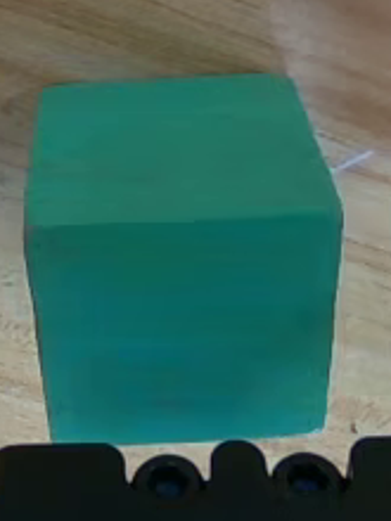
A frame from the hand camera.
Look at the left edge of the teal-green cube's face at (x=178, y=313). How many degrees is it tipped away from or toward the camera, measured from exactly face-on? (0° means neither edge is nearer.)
Toward by 6°.
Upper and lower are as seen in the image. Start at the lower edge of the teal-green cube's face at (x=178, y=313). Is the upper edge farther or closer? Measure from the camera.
Closer.
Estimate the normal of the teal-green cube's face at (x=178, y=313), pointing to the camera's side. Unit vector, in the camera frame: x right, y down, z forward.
[0.10, 0.55, -0.83]
